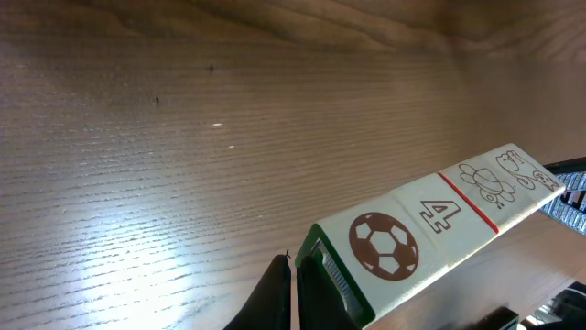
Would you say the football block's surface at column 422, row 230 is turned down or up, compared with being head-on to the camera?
up

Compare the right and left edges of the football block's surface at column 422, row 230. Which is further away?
right

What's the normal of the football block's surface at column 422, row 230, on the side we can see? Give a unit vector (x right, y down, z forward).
x=0.21, y=-0.64, z=-0.73

